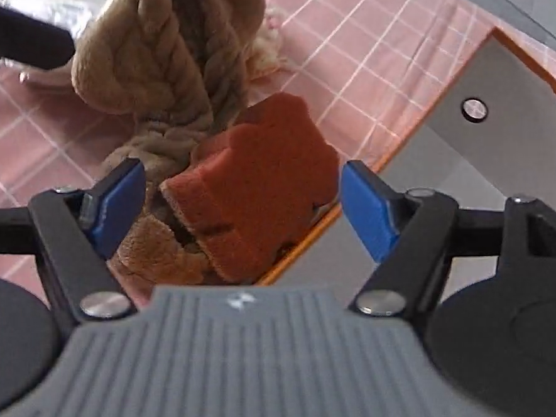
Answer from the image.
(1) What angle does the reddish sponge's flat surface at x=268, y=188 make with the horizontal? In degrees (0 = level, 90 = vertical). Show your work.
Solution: Normal (right, down, forward): x=0.71, y=-0.23, z=-0.67
Up: x=0.29, y=-0.39, z=-0.88
Result: 29 degrees
